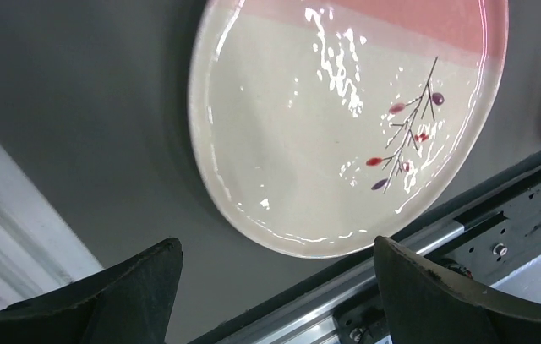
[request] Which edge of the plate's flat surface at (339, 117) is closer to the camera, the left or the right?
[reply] left
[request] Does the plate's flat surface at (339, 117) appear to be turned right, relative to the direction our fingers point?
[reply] yes
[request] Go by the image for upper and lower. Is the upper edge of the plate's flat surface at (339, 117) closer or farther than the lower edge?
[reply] closer
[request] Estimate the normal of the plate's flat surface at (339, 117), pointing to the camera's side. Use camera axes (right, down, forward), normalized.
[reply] (0.37, 0.38, -0.85)
